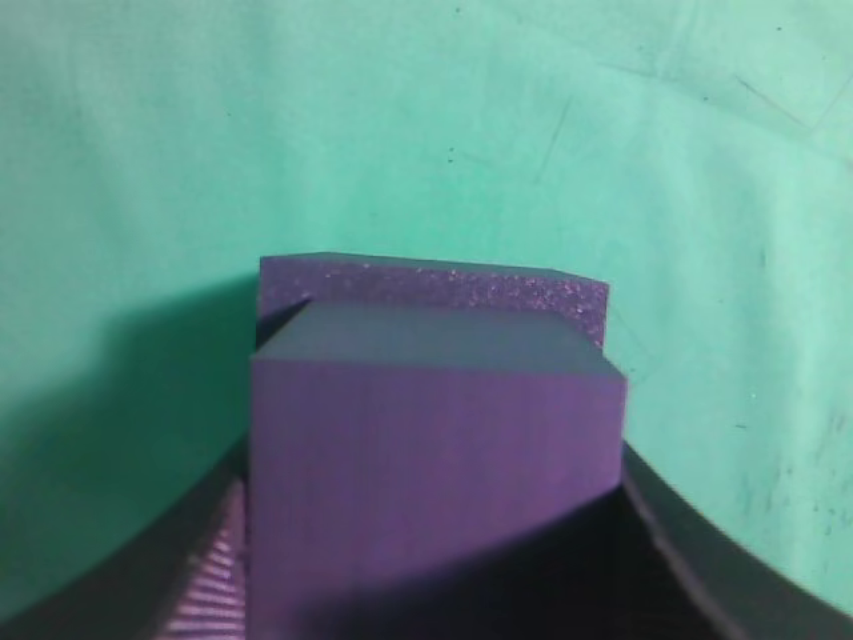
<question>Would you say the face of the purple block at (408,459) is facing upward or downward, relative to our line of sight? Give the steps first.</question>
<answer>Normal (right, down, forward): x=0.02, y=0.21, z=-0.98
Result: down</answer>
